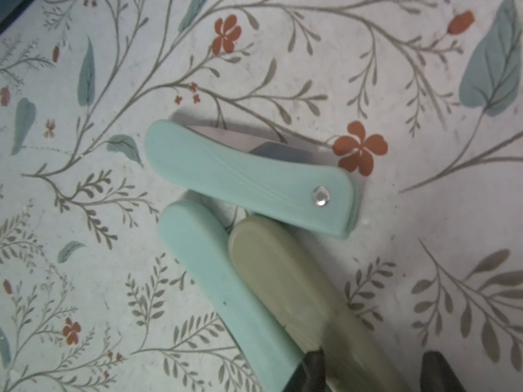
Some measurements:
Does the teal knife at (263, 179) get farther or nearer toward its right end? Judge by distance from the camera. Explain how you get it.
Ends: right (358, 211); left (144, 139)
Axis, left to right (right, down, forward): [0.75, 0.27, -0.60]
Result: nearer

